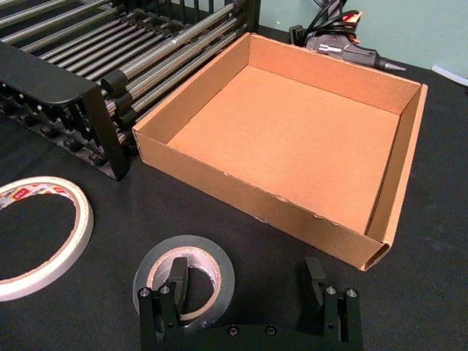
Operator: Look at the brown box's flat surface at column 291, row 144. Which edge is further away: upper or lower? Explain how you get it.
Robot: Normal (right, down, forward): [0.03, -0.64, -0.77]
Result: the upper edge
